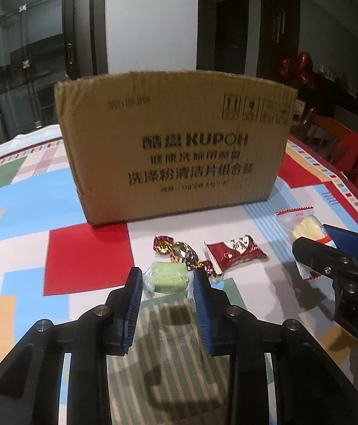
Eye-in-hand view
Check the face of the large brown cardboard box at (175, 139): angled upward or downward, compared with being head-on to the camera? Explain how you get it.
Normal (right, down, forward): x=0.26, y=0.66, z=-0.71
Result: Downward
